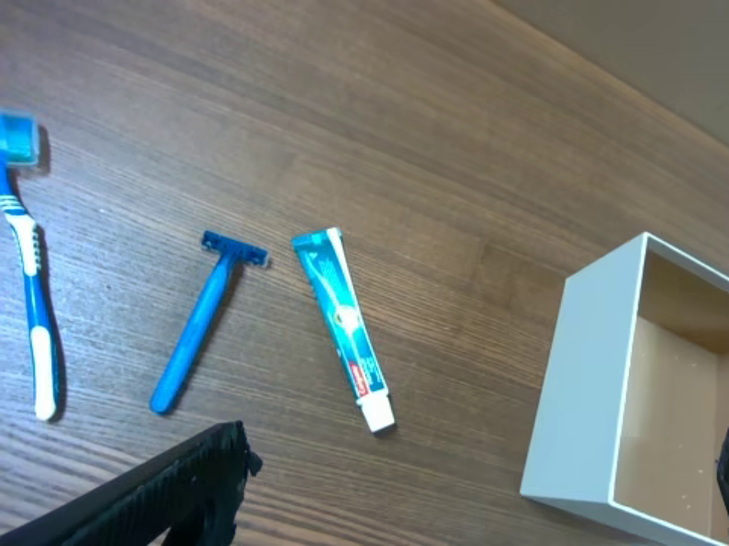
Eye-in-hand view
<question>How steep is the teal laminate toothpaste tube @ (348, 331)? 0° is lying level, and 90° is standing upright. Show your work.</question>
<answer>Ends: upper (313, 231); lower (385, 431)
Axis, lower to upper (right, down, forward): [-0.33, -0.88, 0.35]
Up: [0.20, -0.34, -0.92]
Result: 5 degrees.</answer>
